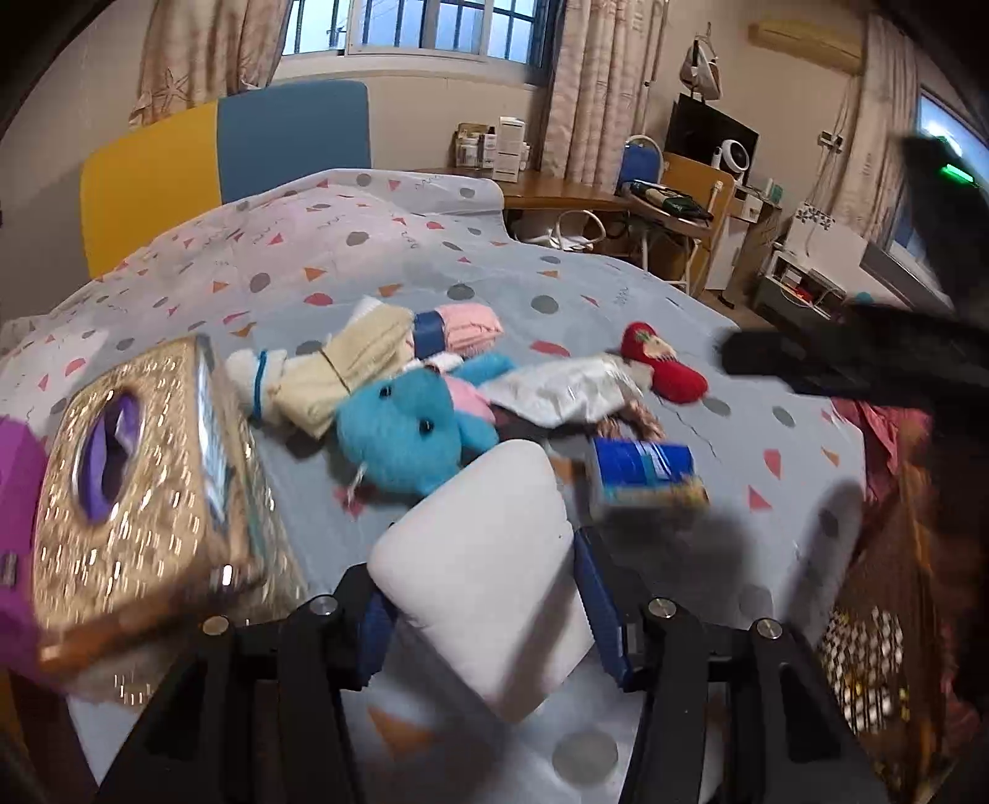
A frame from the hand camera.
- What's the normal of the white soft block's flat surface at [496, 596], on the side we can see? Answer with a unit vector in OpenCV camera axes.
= [0.56, -0.10, -0.82]
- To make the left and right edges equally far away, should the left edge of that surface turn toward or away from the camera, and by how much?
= Turn it away from the camera by 36°.
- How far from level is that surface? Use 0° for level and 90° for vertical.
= 47°.
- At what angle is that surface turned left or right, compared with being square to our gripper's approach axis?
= Right by 34°.
